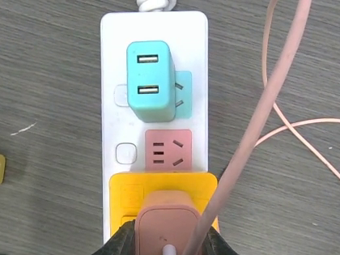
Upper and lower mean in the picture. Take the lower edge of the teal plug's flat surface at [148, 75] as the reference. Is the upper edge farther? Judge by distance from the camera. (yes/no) yes
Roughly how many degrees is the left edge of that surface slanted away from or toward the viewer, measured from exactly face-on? away from the viewer by 6 deg
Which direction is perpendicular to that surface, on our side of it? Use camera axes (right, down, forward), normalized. [-0.04, -0.16, -0.99]
